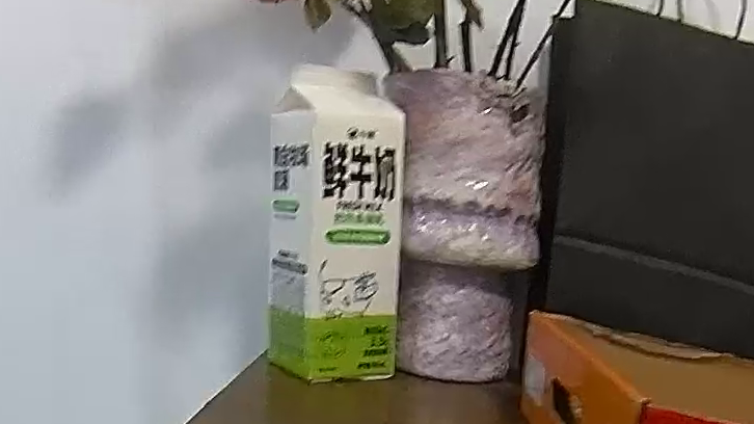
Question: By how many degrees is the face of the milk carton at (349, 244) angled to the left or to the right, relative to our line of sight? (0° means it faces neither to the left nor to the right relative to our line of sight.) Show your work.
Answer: Normal (right, down, forward): x=0.52, y=0.05, z=-0.85
Result: 29° right

